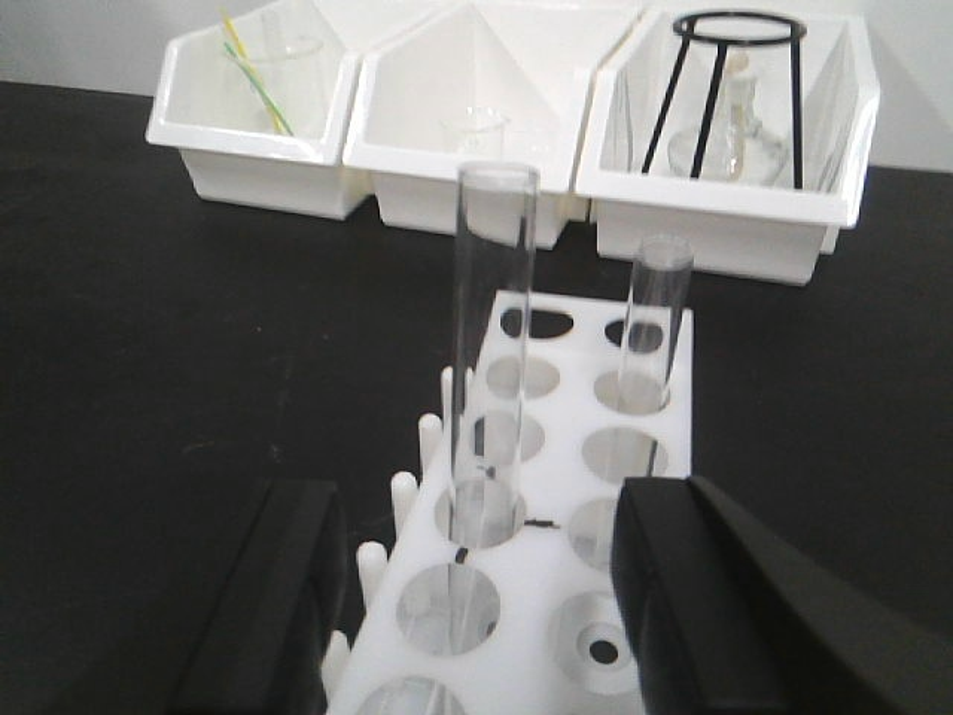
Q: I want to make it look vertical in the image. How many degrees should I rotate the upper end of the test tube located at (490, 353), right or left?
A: turn it 2° left
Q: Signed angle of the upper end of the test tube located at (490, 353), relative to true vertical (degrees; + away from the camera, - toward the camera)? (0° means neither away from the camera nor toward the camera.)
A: 10
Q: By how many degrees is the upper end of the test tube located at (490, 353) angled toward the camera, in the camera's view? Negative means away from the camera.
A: 28
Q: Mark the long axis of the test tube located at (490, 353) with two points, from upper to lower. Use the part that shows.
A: (498, 162) and (481, 548)
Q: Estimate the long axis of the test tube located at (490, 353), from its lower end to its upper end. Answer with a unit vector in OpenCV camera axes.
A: (0.03, -0.89, -0.45)
